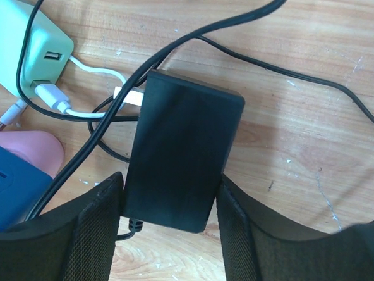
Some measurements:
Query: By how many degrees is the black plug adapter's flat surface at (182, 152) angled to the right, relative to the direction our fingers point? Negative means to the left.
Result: 0
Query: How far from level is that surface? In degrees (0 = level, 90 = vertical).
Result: 14°
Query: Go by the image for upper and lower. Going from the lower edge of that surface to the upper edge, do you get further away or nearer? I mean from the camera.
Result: Nearer
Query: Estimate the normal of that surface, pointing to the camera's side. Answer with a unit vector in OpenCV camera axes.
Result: x=0.02, y=0.28, z=-0.96
